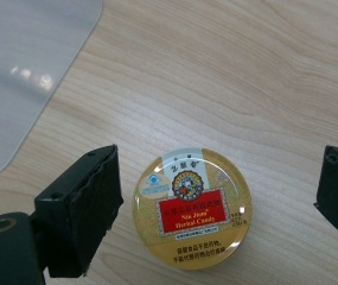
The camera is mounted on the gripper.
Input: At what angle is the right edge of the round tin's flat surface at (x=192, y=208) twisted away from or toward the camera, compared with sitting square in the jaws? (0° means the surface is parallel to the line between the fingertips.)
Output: 1 degree away from the camera
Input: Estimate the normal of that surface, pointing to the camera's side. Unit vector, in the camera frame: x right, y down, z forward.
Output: x=-0.08, y=-0.25, z=-0.97
